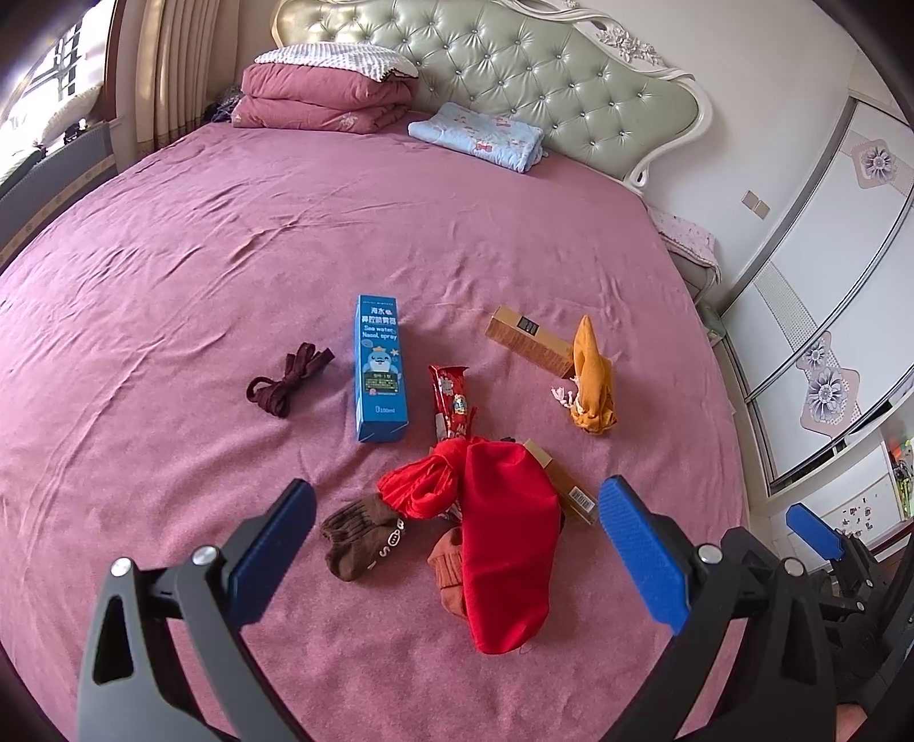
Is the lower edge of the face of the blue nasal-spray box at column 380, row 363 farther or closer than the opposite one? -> Closer.
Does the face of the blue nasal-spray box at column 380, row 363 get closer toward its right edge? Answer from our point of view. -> No.
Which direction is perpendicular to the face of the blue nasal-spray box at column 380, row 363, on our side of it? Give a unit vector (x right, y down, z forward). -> x=0.30, y=-0.59, z=-0.75
